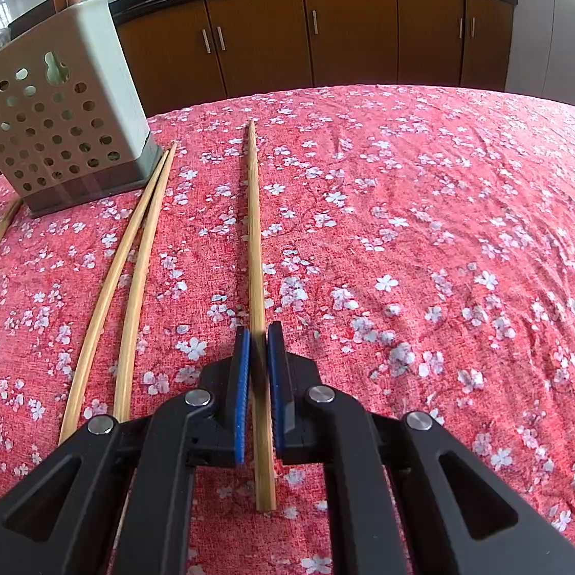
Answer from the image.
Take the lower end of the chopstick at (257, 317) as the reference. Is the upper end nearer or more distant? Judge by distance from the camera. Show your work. Ends: upper (251, 119); lower (265, 511)
Axis, lower to upper (right, down, forward): x=-0.09, y=-0.81, z=0.57
Result: more distant
